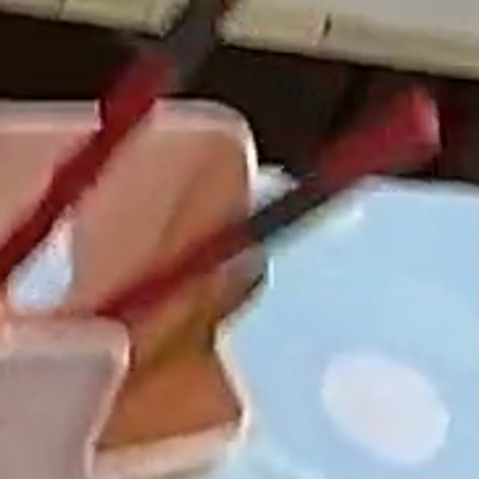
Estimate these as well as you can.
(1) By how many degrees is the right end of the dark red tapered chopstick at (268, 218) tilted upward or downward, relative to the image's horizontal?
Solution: 33 degrees up
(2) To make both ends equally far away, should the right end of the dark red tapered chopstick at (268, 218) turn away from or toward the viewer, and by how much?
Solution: Turn it 25 degrees away from the viewer
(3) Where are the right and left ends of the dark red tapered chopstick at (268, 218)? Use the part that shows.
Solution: (437, 106) and (95, 325)
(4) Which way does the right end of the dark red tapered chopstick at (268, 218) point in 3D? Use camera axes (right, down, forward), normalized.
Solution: [0.78, -0.46, -0.43]
